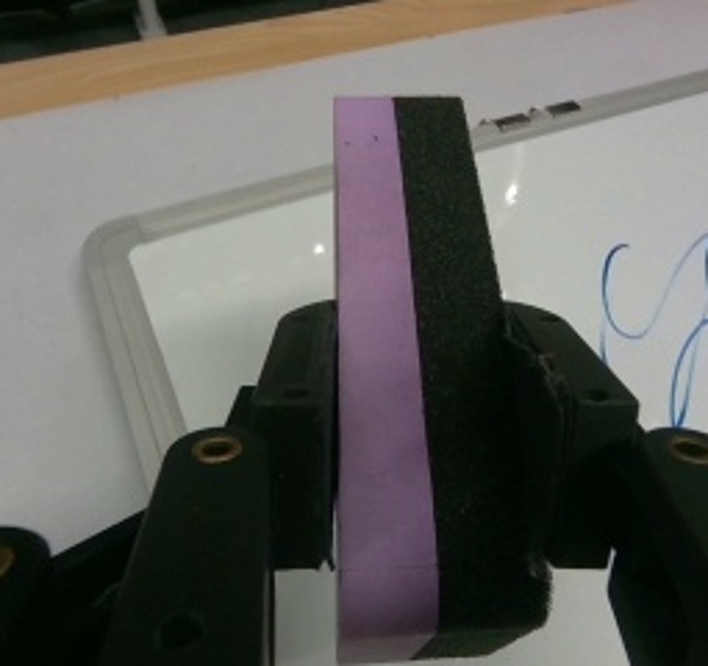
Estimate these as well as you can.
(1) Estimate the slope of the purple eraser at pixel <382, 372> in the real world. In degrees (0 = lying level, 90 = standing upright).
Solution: 8°
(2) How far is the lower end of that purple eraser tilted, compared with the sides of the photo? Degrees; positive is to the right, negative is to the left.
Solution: 1
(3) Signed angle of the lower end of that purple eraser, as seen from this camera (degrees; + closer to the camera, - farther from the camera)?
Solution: 31
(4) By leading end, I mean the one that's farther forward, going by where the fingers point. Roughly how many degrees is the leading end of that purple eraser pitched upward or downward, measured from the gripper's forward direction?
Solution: Up by 42°
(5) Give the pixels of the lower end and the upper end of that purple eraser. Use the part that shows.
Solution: <389, 661> and <375, 99>
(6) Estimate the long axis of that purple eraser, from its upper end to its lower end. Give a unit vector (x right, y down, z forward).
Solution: [0.00, 0.87, -0.49]
